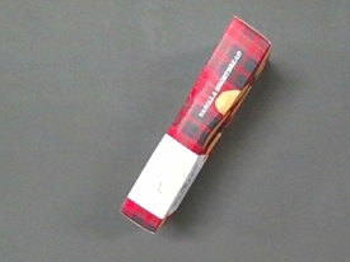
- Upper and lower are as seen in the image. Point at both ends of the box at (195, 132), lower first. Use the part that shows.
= (137, 223) and (258, 32)
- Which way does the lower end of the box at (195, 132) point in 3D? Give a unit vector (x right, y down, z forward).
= x=-0.55, y=0.83, z=0.04
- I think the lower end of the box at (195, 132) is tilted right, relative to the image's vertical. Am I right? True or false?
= false
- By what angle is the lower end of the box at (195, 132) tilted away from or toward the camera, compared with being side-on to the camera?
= 2° away from the camera
